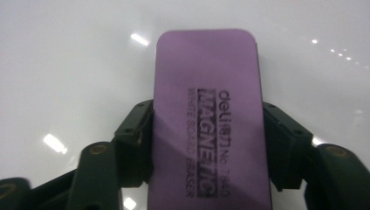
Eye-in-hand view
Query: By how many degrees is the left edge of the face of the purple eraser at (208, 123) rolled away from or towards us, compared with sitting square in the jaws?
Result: 4° away
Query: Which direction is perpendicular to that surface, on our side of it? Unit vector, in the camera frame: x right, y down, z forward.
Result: [-0.06, -0.22, -0.97]
